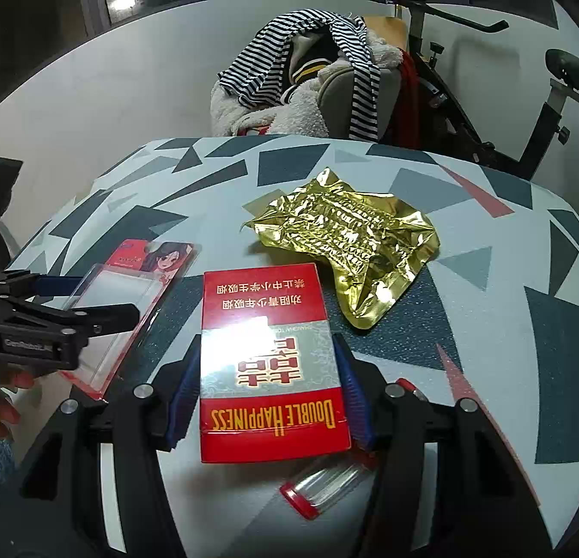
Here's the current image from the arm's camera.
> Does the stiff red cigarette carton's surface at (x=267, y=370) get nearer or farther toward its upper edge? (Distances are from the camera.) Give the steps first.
Normal (right, down, forward): (0.03, -0.60, -0.80)
Result: farther
